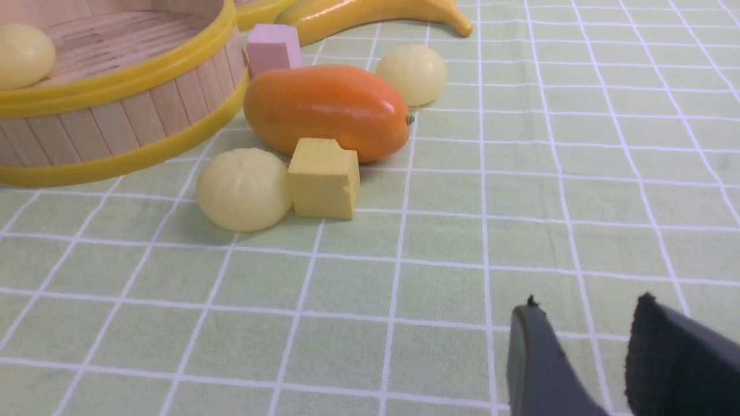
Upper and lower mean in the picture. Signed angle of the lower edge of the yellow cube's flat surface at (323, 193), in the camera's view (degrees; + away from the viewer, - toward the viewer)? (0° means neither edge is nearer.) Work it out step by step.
Normal (right, down, forward): x=-0.13, y=0.66, z=-0.74
Result: 41

